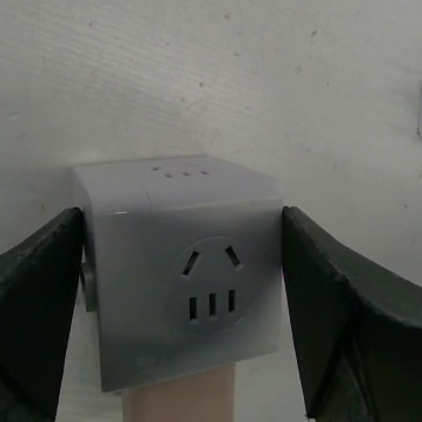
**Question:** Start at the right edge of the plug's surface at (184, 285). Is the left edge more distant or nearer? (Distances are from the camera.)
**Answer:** nearer

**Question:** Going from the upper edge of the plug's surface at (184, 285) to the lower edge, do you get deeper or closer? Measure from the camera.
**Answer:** deeper

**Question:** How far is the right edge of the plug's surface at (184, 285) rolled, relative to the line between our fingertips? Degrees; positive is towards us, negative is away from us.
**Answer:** -21

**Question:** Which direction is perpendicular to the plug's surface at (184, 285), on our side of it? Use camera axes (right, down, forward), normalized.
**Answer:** x=0.37, y=0.24, z=-0.90

